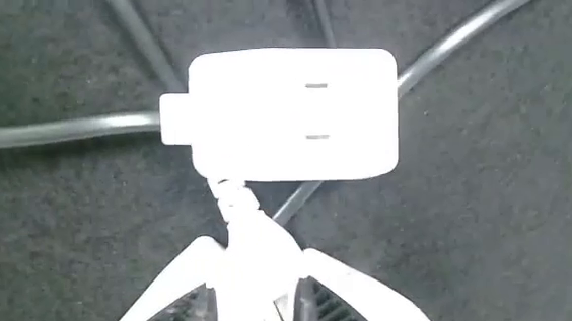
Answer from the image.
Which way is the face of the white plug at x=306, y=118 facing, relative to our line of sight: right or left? right
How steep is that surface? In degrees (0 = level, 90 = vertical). 4 deg
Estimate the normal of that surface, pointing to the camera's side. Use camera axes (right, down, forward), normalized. x=0.21, y=0.16, z=-0.97
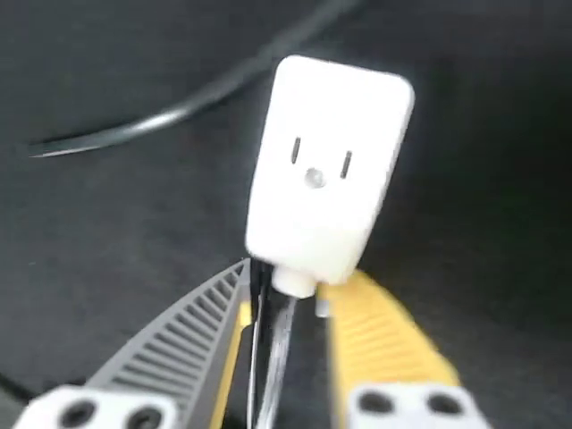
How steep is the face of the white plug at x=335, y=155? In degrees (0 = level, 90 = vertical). 2 deg
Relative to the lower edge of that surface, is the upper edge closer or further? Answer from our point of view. closer
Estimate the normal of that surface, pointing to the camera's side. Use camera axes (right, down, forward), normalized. x=-0.24, y=0.31, z=-0.92
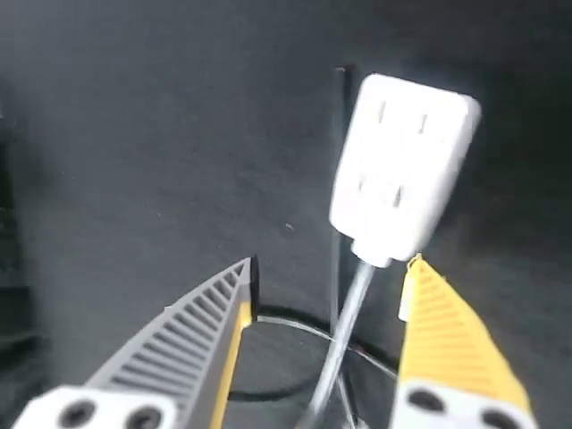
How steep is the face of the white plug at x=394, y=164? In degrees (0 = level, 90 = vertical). 2 deg
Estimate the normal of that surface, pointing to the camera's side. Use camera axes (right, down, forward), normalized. x=-0.61, y=0.19, z=-0.77
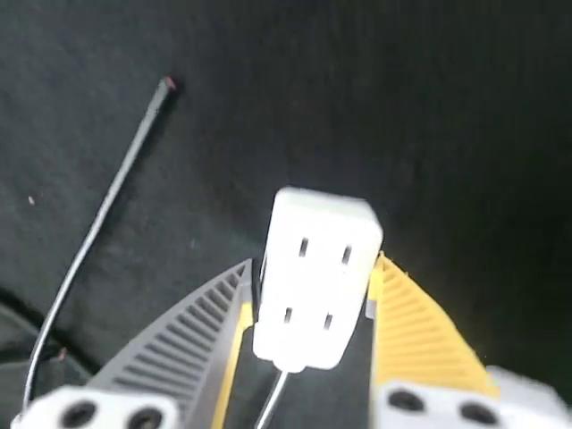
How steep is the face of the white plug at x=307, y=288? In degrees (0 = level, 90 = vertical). 6 deg
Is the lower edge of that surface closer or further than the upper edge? further
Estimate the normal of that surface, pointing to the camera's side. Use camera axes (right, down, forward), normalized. x=-0.02, y=0.42, z=-0.91
